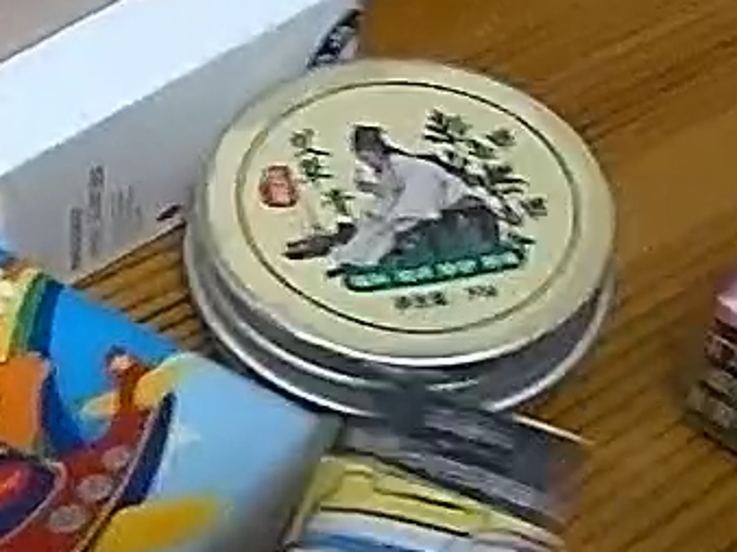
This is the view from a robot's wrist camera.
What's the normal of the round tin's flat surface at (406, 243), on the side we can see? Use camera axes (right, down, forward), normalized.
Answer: x=0.08, y=-0.64, z=-0.77
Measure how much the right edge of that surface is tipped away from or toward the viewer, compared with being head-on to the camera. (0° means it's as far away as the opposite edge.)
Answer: away by 7 deg
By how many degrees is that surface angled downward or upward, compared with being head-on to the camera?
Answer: up by 41 deg
